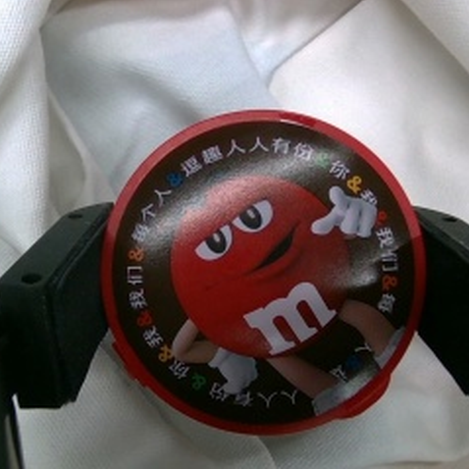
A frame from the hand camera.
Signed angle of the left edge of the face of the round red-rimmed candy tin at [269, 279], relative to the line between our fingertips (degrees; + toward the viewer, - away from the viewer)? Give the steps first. Normal (right, down, forward): [0.01, -0.05, -1.00]
Line between the fingertips: [1.00, 0.00, 0.01]
Result: 0
